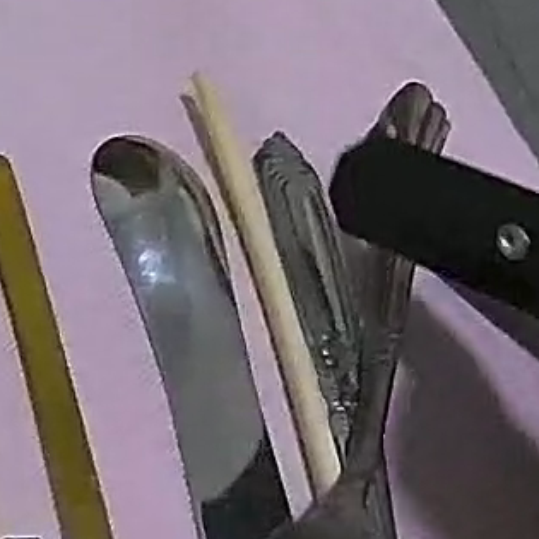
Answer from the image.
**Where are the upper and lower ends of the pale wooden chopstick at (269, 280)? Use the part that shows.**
(196, 74) and (331, 490)

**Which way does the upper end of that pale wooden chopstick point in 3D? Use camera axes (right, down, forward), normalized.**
[-0.28, -0.83, 0.47]

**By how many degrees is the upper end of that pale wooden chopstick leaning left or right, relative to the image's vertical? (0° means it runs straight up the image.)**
18° left

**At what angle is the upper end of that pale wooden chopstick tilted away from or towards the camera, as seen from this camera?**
29° away

